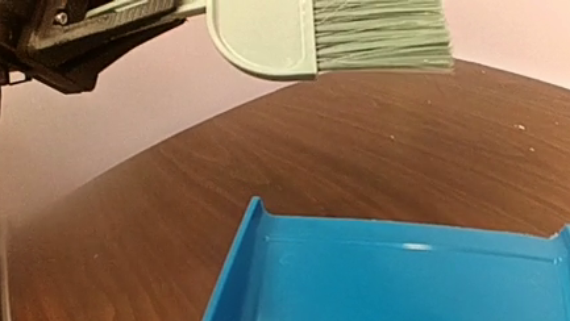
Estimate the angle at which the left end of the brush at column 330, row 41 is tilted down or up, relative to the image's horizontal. 1 degree down.
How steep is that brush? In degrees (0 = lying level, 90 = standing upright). 7 degrees.
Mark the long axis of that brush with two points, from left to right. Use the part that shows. column 206, row 48 and column 454, row 46
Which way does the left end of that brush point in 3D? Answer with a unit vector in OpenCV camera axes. (-0.98, 0.01, 0.18)
